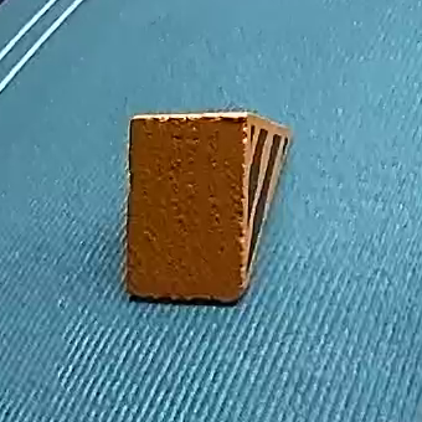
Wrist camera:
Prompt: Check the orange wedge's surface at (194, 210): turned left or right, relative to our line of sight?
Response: Left.

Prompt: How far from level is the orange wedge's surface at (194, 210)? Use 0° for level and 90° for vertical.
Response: 45°.

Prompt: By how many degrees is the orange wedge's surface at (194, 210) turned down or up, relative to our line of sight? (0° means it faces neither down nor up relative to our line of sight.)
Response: 0°.

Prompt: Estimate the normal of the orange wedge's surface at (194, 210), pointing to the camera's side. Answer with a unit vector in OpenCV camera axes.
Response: [-0.34, 0.00, -0.94]

